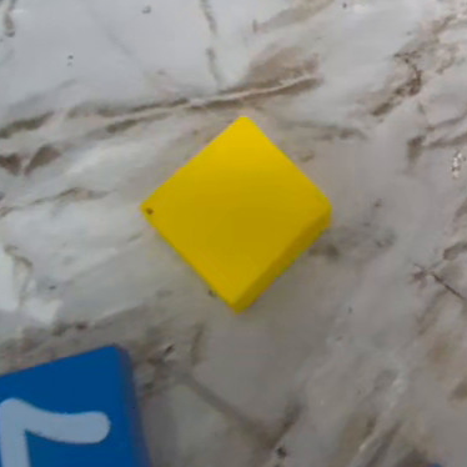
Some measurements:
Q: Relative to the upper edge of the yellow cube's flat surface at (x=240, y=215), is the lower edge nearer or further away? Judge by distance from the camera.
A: nearer
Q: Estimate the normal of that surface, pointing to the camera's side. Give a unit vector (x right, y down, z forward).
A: x=-0.08, y=-0.24, z=-0.97
